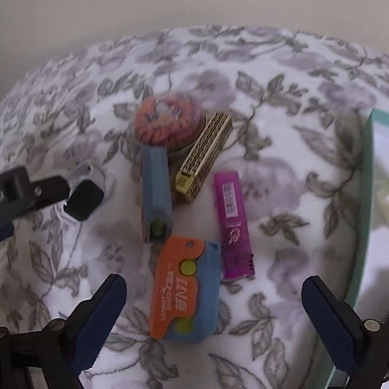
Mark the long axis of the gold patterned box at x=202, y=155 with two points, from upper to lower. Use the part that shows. x=226, y=113 and x=179, y=197
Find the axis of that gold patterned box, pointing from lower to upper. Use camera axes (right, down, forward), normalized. [0.45, -0.85, 0.27]
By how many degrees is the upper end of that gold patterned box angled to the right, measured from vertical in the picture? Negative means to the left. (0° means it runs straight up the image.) 29
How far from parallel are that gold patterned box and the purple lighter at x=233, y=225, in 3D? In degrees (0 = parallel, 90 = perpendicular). 31 deg
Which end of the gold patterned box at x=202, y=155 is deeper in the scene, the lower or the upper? upper
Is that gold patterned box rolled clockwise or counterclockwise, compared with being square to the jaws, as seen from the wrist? CW
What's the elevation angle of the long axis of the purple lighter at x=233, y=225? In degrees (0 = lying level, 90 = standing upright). 1 deg
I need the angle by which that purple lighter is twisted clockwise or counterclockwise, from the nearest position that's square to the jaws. CCW by 6 deg
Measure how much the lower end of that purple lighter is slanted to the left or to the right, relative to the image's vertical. right by 7 deg
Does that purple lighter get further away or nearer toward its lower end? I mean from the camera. nearer
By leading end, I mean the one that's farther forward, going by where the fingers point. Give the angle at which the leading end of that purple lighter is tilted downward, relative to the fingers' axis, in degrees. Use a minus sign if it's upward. -53
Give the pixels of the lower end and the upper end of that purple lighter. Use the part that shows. x=239, y=280 and x=226, y=171
